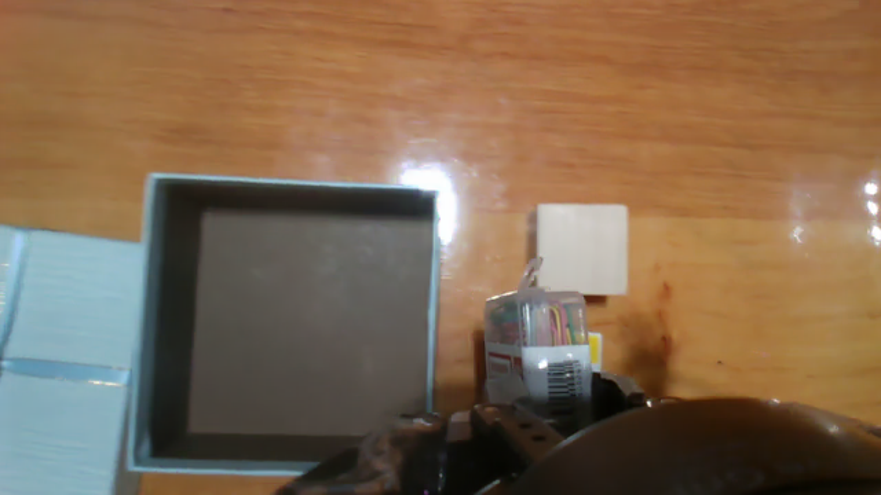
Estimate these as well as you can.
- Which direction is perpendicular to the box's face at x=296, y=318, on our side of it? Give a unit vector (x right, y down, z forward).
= x=0.03, y=-0.07, z=-1.00
